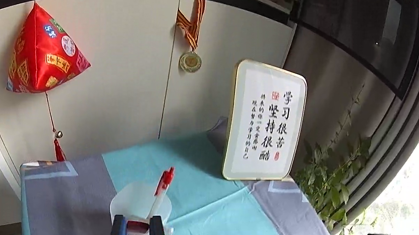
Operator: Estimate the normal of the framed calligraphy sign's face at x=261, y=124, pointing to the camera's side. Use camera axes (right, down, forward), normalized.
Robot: (0.36, 0.19, -0.91)
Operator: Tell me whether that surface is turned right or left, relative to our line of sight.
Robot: Right.
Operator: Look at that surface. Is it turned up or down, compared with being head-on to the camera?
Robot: Down.
